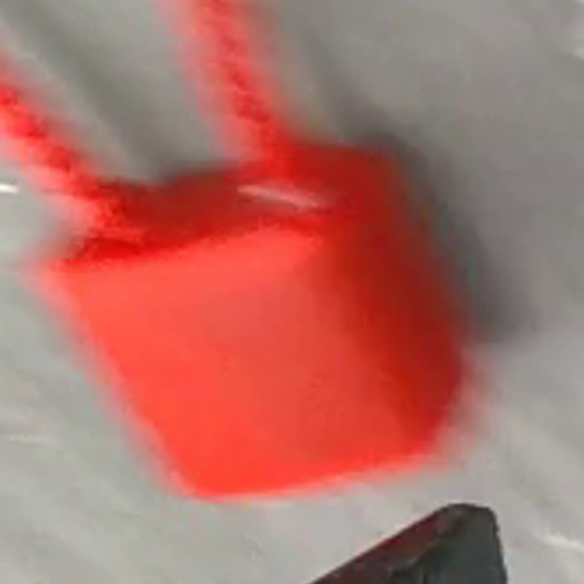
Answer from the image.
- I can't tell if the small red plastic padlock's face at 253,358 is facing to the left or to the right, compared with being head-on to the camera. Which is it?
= To the left.
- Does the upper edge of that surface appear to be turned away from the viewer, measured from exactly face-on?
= No.
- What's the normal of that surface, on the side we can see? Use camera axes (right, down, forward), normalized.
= x=-0.29, y=0.52, z=-0.80
